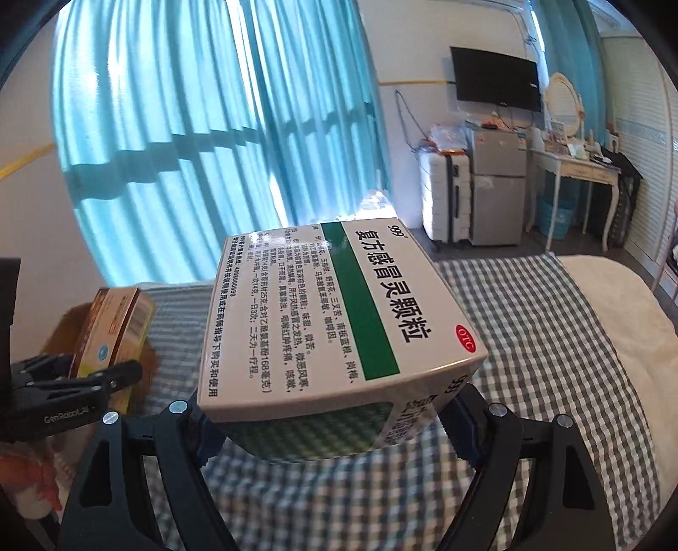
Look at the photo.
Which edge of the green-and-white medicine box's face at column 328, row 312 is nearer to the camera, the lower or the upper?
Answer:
Lower.
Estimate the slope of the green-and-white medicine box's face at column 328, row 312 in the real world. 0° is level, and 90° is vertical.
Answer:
12°.
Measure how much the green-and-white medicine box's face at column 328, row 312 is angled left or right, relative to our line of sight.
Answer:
3° left.
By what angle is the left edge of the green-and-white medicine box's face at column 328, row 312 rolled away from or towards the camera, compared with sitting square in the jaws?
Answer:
1° away.
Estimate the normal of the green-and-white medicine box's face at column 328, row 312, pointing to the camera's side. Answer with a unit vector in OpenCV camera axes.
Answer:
[-0.02, -0.71, -0.70]
